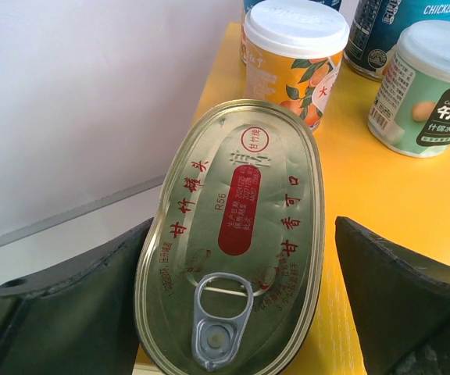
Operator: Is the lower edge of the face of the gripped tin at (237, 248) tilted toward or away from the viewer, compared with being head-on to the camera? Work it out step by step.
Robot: Normal (right, down, forward): [0.02, -0.63, -0.78]
Result: toward
